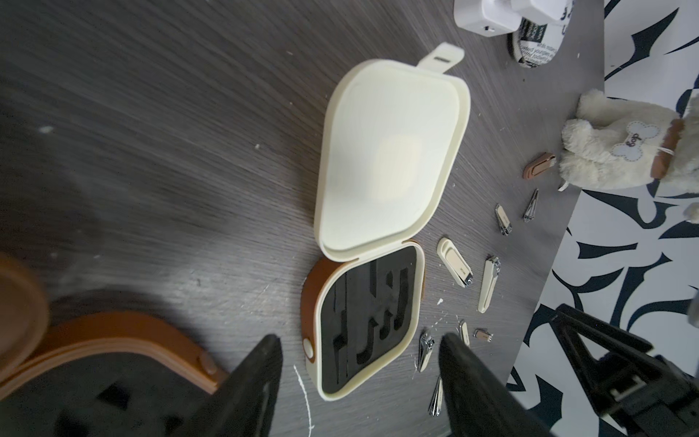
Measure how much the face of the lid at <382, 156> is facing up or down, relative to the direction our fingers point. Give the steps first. Normal (right, down, forward): x=0.54, y=0.46, z=-0.71
Fingers: x=0.02, y=-0.48, z=0.88
Result: 5 degrees down
